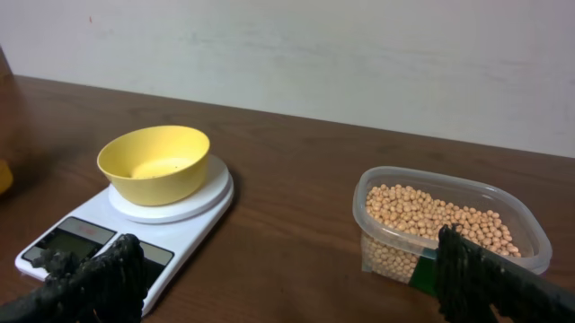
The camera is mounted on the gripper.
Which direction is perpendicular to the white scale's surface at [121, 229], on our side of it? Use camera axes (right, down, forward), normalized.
x=0.00, y=-0.80, z=-0.60
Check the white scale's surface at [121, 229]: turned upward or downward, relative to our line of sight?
upward
